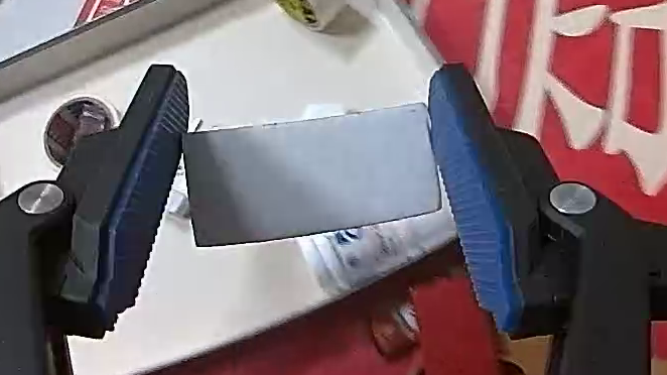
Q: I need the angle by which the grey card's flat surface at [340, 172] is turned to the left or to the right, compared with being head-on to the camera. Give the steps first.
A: Normal (right, down, forward): (0.10, 0.03, -0.99)
Result: To the right by 6°
